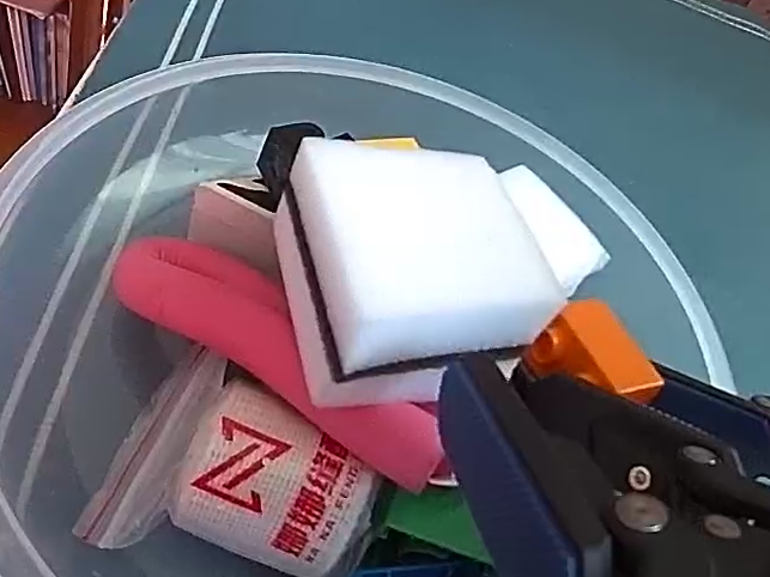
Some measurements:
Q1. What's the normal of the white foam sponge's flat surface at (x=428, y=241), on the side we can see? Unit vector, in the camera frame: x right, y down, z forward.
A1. [0.35, -0.65, -0.68]

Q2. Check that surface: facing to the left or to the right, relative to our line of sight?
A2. To the right

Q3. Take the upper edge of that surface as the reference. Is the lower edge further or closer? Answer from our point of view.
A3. Closer

